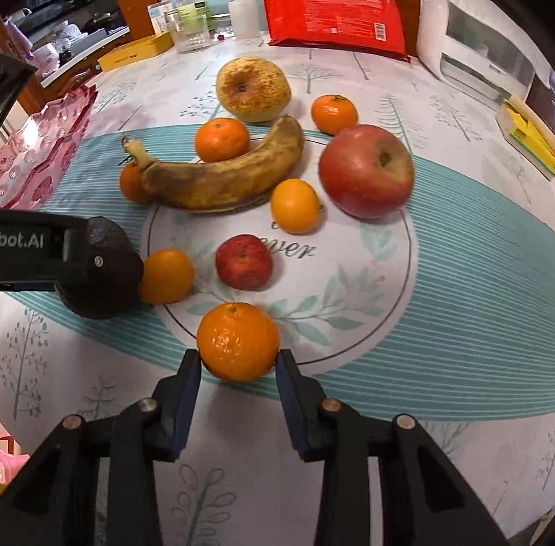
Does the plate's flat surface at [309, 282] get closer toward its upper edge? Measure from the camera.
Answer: no
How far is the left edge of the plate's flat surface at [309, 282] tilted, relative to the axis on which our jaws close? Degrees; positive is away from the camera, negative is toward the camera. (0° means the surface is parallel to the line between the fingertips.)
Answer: 8
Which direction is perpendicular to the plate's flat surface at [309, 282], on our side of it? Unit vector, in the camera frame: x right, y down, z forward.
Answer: x=0.00, y=-0.40, z=-0.91
